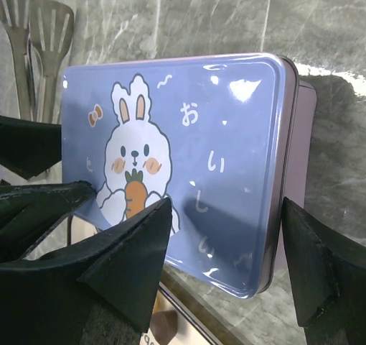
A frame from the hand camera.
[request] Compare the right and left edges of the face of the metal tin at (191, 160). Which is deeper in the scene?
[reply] The left edge
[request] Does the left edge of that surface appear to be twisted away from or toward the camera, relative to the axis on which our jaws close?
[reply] Away from the camera
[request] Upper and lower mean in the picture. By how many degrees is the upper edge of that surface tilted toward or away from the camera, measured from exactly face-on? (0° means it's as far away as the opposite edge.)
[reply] 7 degrees toward the camera
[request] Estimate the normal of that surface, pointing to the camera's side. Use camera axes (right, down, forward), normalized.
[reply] [-0.71, 0.12, -0.69]
